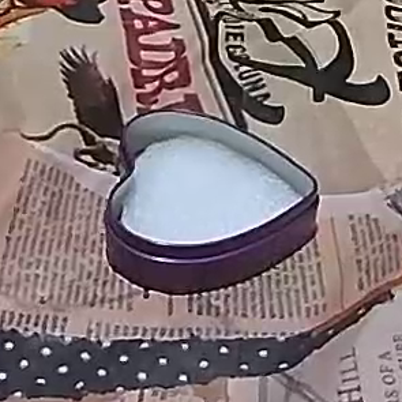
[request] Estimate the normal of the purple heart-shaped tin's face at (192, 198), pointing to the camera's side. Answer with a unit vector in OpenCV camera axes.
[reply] (0.08, -0.73, -0.67)
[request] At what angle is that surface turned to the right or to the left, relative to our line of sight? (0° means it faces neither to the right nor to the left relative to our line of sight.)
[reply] right by 6 degrees
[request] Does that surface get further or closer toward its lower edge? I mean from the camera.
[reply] closer
